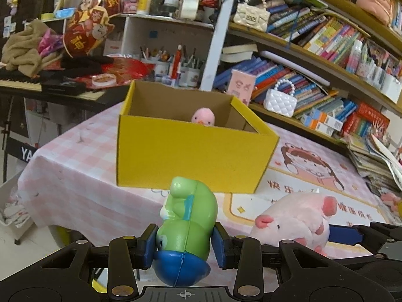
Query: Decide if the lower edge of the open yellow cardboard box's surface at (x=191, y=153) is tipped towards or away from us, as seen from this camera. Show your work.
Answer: Normal (right, down, forward): [0.19, 0.53, -0.83]
Result: away
